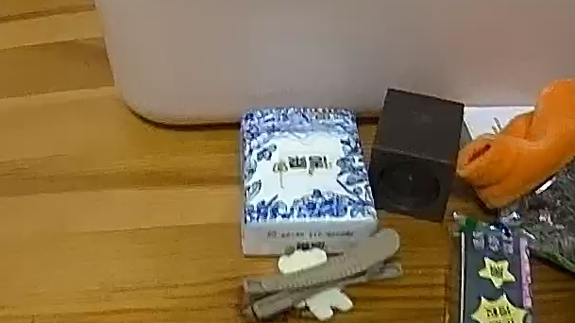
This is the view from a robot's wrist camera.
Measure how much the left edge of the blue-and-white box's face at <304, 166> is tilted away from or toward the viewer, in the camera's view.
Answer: Toward by 3°
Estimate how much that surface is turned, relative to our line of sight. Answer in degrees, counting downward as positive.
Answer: -48
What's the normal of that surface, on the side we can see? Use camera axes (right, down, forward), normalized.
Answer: (0.02, -0.74, -0.67)
